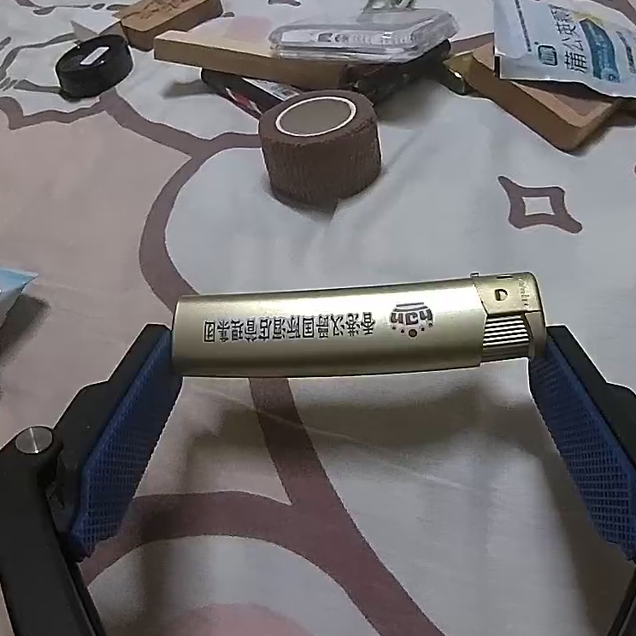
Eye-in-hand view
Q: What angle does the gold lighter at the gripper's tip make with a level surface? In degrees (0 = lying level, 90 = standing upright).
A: 1 deg
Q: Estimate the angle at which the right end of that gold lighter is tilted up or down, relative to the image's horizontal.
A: 4 deg up
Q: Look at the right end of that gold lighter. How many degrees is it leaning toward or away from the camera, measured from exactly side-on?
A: 4 deg toward
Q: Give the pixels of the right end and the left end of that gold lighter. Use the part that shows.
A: <544, 314> and <171, 337>
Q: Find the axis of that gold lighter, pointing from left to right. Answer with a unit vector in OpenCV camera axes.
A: [0.99, -0.06, -0.13]
